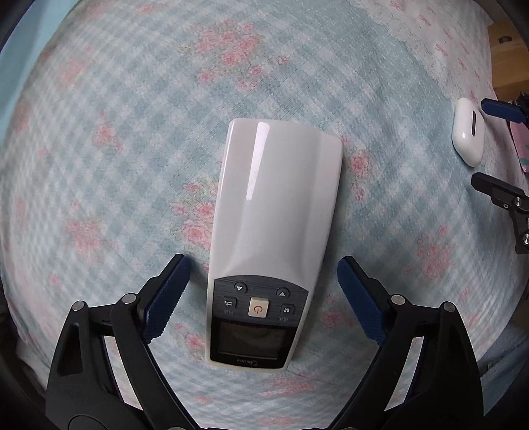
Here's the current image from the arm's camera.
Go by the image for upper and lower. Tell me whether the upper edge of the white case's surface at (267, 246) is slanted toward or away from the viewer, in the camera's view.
toward
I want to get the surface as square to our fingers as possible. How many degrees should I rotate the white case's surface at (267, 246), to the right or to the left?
turn it 2° left
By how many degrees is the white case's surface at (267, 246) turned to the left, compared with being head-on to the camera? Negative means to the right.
-3
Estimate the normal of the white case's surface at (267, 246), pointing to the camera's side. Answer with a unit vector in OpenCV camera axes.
(0.04, 0.18, -0.98)
